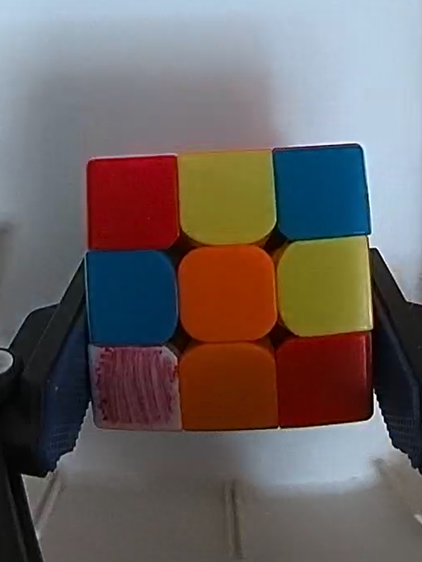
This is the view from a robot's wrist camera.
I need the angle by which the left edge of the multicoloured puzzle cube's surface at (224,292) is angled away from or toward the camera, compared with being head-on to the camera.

away from the camera by 1 deg

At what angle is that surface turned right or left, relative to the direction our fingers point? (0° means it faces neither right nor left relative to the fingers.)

0 deg

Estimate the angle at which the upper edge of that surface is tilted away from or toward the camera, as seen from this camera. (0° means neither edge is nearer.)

toward the camera by 7 deg

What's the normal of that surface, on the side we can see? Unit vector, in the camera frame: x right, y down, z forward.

x=-0.04, y=0.10, z=-0.99

